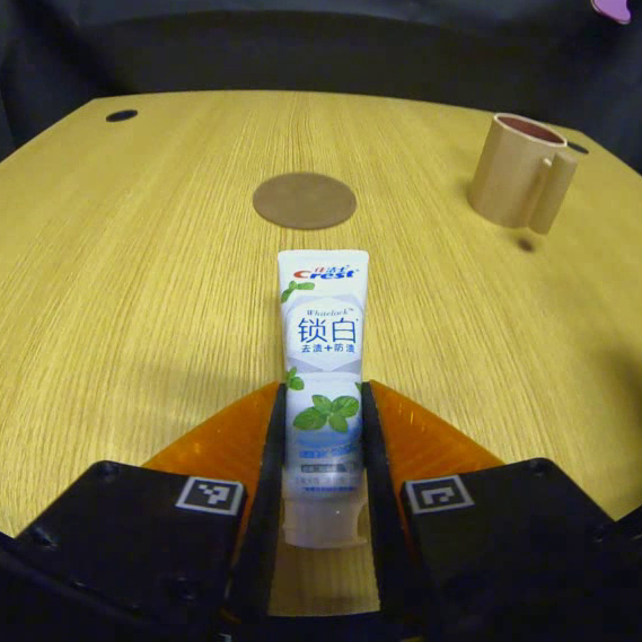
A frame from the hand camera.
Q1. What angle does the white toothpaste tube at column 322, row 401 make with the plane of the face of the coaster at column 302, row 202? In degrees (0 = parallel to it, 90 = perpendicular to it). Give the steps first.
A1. Ends: upper column 322, row 249; lower column 323, row 547
Axis, lower to upper (right, down, forward): [0.00, -0.98, 0.22]
Other normal: [0.04, -0.56, -0.83]
Result: 22 deg

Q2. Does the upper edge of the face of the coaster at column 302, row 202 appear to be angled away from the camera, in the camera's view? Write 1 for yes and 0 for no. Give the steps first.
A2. Normal (right, down, forward): [0.04, -0.56, -0.83]
Result: 1

